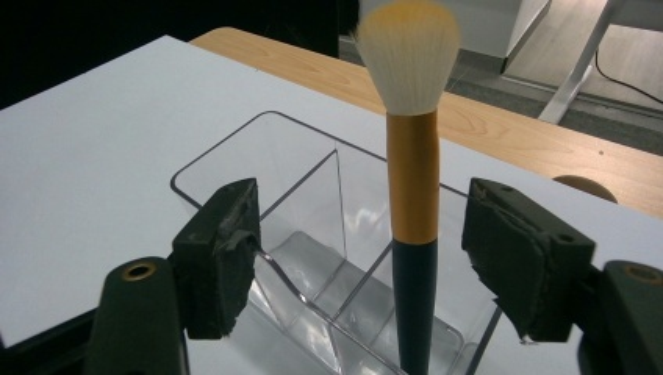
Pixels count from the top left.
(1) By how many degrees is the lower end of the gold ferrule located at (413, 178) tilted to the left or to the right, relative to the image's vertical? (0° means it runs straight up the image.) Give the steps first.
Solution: Ends: lower (413, 242); upper (412, 112)
Result: 0°.
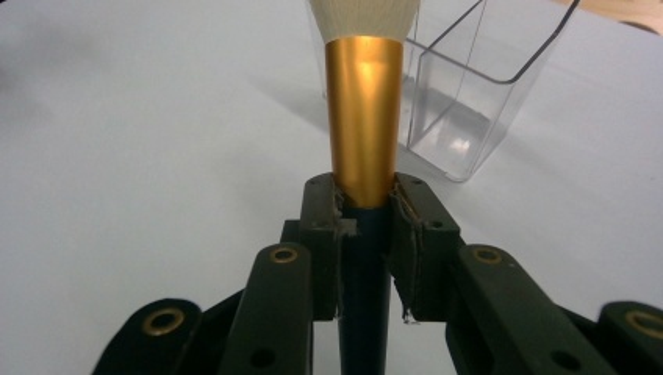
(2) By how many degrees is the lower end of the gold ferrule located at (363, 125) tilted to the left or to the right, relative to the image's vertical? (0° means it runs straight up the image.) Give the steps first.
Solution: Ends: lower (363, 207); upper (364, 36)
Result: 0°.
